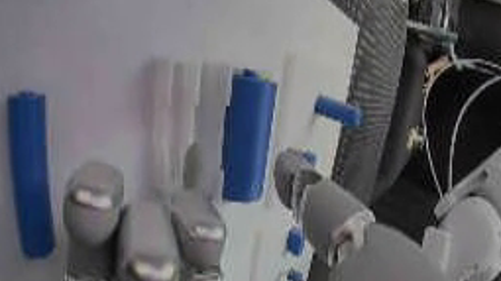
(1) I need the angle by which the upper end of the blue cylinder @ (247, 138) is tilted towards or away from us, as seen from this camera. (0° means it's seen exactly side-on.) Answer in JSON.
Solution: {"direction": "towards", "degrees": 15}
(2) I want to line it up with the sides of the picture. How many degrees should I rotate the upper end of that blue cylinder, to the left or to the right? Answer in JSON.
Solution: {"turn": "left", "degrees": 8}
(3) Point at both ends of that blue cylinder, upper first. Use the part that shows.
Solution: (255, 72) and (238, 202)
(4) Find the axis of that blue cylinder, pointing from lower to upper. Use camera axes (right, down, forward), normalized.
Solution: x=0.16, y=-0.95, z=-0.25
